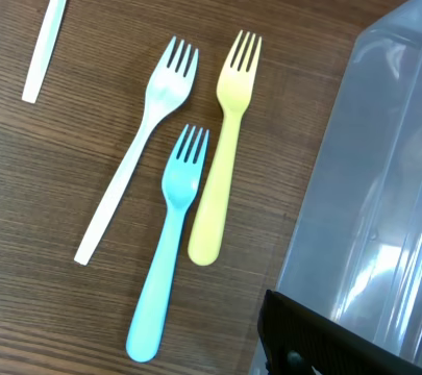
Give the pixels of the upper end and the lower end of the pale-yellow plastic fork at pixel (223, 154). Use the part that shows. (246, 31) and (202, 265)
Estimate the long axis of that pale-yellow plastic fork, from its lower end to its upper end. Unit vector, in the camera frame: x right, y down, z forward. x=0.18, y=-0.98, z=0.11
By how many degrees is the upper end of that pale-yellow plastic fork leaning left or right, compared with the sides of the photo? Right by 11 deg.
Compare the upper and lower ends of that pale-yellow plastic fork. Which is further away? Upper.
